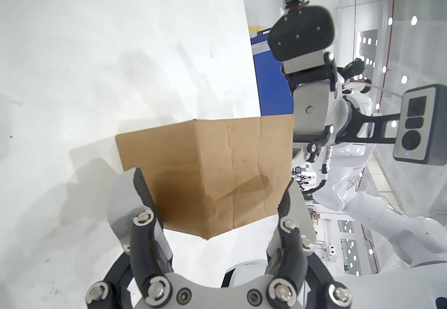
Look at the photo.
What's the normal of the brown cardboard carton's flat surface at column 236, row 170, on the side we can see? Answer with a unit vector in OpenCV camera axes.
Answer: x=0.57, y=0.06, z=-0.82
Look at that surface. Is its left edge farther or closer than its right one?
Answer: closer
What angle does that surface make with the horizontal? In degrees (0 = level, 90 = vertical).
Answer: 31°
